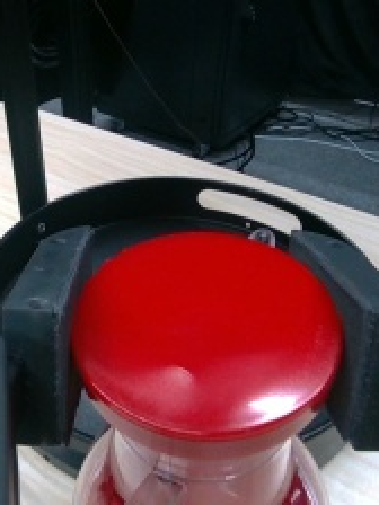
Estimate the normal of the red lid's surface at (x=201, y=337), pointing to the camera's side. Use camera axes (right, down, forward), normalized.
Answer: x=0.05, y=-0.76, z=-0.65
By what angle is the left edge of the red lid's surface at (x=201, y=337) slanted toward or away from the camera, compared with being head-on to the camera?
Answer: Toward the camera by 5 degrees
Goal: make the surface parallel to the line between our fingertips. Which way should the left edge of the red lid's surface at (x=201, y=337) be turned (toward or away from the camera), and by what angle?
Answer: Turn it toward the camera by 1 degree
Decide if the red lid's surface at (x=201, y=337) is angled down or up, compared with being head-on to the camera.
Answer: Up
